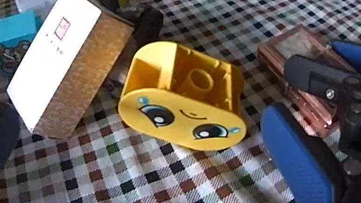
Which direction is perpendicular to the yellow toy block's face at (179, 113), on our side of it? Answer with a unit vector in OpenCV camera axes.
(-0.12, 0.78, -0.62)
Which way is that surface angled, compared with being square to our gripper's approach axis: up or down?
Down
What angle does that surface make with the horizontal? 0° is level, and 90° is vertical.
89°
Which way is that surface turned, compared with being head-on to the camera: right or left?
Left
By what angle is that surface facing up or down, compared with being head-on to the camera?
54° down
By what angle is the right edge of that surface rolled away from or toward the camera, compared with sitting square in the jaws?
13° toward the camera
